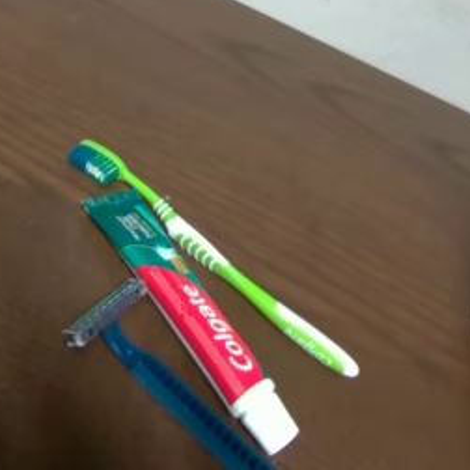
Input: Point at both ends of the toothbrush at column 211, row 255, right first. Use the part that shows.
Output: column 352, row 379 and column 81, row 140
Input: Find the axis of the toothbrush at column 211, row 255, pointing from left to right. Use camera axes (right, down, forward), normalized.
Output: [0.76, 0.64, -0.15]
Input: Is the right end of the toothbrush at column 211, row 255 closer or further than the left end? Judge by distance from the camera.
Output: closer
